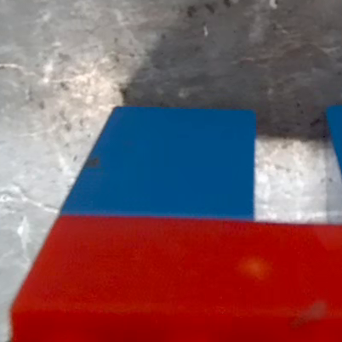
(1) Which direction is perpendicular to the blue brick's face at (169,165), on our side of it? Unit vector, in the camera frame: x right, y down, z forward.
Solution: x=-0.03, y=-0.83, z=-0.56
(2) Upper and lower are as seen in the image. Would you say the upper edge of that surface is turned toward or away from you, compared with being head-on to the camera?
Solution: Away from me
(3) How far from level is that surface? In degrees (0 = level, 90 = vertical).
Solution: 87 degrees
